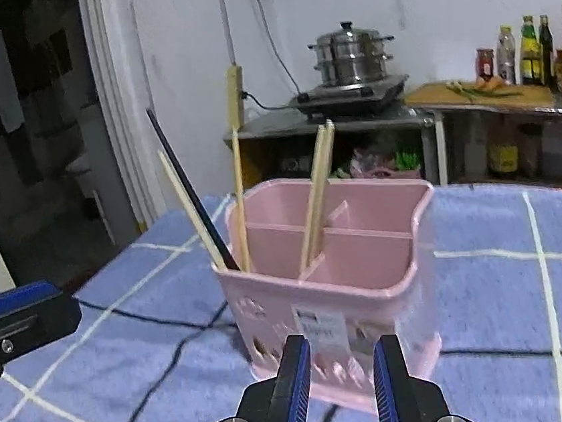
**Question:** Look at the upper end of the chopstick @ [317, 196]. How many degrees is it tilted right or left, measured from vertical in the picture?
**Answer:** Right by 7 deg

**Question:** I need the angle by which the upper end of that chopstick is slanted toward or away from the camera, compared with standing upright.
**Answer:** 0 deg

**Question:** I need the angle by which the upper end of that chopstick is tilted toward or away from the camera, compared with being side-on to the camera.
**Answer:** Toward the camera by 21 deg

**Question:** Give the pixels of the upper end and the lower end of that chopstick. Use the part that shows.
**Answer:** [327, 120] and [308, 272]

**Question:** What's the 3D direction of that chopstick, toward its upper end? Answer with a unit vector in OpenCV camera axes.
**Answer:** [0.08, -0.92, -0.39]

